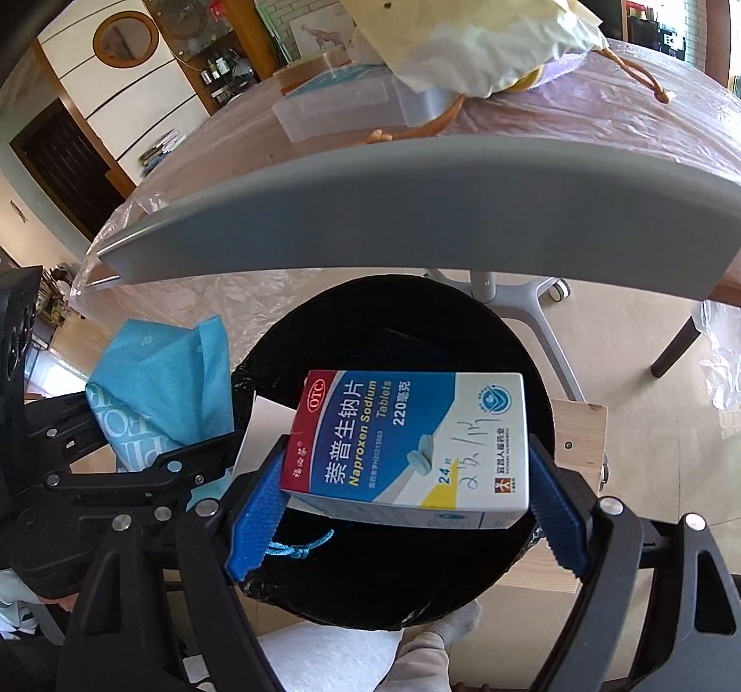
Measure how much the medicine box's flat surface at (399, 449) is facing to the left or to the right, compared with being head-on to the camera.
left by 11 degrees
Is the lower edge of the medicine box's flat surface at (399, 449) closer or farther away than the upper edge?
closer
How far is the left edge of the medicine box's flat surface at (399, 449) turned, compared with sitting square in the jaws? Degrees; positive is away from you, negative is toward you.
9
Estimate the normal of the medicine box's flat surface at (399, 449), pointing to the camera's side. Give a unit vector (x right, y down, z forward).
[-0.25, -0.59, -0.77]
